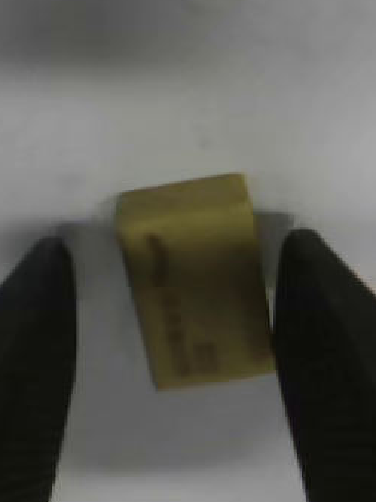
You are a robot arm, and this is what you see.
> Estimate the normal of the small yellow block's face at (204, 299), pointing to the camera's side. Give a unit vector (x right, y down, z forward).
(0.02, 0.48, -0.87)
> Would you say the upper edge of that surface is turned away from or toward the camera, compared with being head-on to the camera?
Toward the camera.
